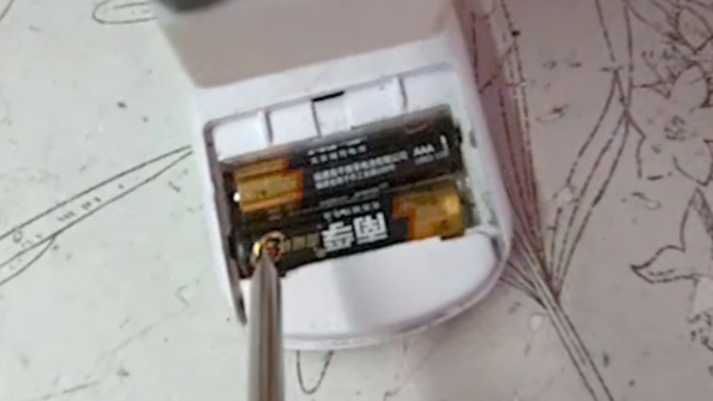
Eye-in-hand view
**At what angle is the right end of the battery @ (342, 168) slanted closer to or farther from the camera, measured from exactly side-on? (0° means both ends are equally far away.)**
Farther from the camera by 2°.

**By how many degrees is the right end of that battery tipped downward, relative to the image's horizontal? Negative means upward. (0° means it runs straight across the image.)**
-15

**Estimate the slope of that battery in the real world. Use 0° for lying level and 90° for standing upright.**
0°.

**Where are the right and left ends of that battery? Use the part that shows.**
(460, 137) and (225, 199)

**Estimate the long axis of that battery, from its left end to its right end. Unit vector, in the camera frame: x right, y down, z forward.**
(0.97, -0.24, 0.05)

